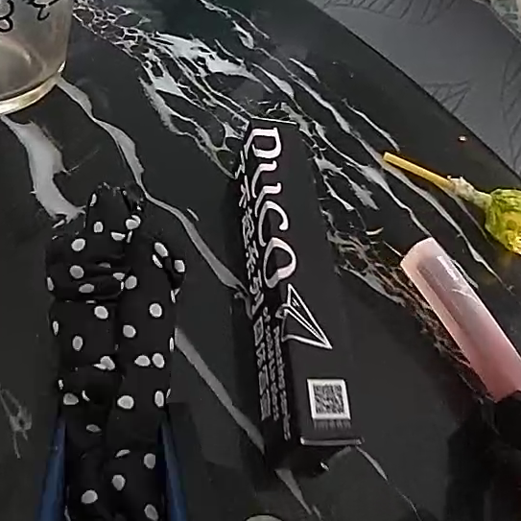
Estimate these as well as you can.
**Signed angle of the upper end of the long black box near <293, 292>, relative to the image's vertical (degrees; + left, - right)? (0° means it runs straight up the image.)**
6

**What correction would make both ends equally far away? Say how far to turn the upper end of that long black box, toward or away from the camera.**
turn it toward the camera by 34°

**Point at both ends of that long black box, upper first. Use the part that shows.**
<269, 119> and <306, 467>

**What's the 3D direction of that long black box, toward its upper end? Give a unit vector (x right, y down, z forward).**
[-0.07, -0.82, 0.56]

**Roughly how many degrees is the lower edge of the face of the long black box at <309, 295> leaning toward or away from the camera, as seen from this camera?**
toward by 35°

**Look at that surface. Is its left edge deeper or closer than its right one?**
closer

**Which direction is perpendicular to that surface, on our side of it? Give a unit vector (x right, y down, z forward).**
[0.28, -0.58, -0.77]

